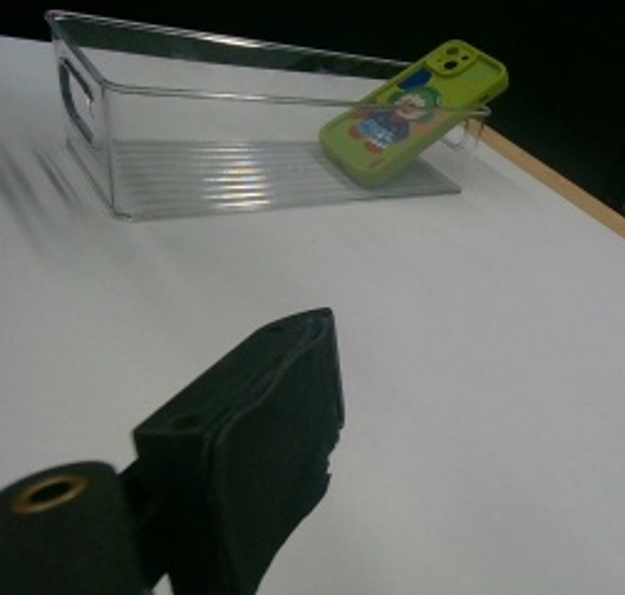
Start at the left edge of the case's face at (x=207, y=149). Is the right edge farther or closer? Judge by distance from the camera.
farther
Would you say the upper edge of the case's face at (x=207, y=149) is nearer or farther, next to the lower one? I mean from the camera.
nearer
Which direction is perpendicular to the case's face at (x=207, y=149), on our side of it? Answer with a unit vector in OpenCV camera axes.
x=0.47, y=0.72, z=-0.51
